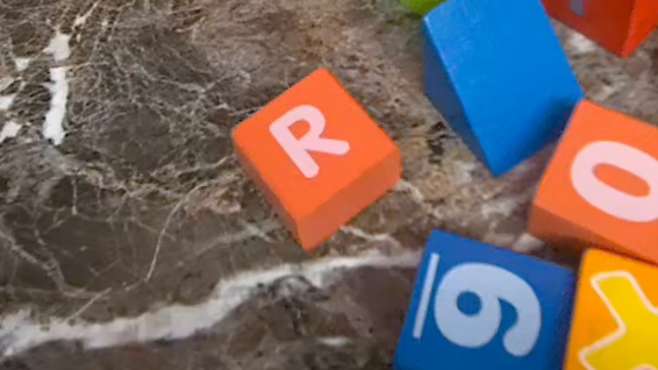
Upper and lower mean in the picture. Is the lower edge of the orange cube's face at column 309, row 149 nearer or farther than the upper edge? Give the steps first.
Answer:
Normal (right, down, forward): x=-0.11, y=-0.49, z=-0.86
Result: Nearer
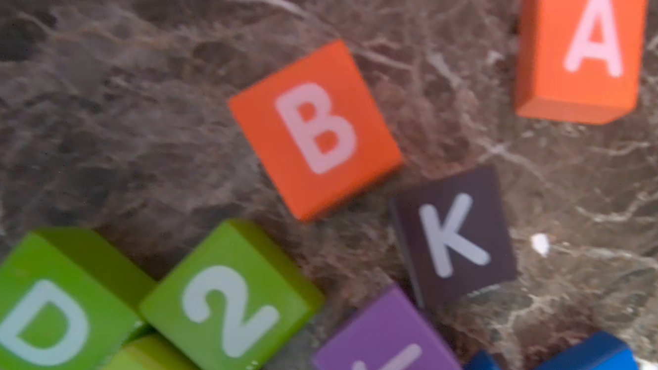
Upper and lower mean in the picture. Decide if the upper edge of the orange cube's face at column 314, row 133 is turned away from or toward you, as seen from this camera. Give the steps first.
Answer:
Normal (right, down, forward): x=-0.20, y=-0.10, z=-0.97
Result: Away
